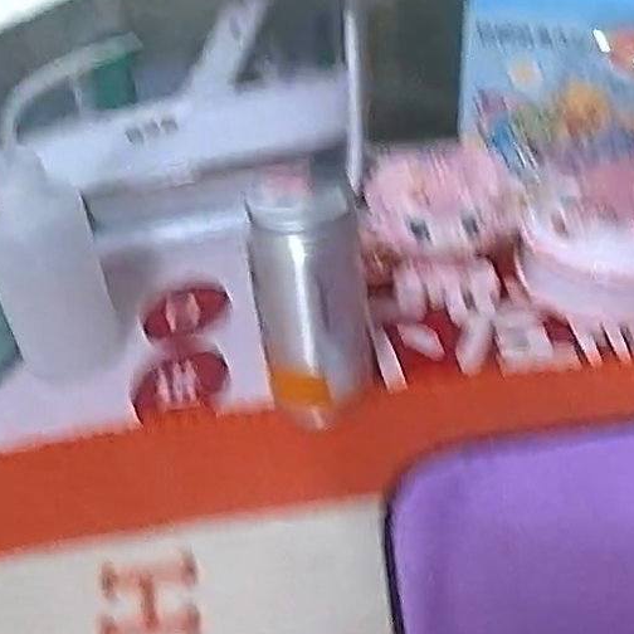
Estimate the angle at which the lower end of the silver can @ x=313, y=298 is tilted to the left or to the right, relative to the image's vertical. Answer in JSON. {"direction": "right", "degrees": 7}
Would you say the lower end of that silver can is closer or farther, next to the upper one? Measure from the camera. farther
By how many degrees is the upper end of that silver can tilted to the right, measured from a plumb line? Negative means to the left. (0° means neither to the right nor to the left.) 0
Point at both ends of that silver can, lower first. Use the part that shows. x=329, y=420 and x=300, y=176
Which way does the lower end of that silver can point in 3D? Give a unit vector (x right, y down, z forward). x=0.13, y=0.89, z=0.45
